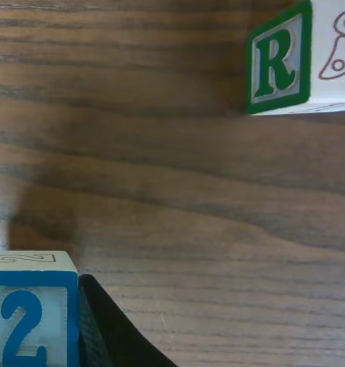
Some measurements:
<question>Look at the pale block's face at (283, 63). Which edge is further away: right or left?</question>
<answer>left</answer>
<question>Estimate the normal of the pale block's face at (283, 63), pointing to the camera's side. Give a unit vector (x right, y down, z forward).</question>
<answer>(-0.94, 0.03, -0.35)</answer>
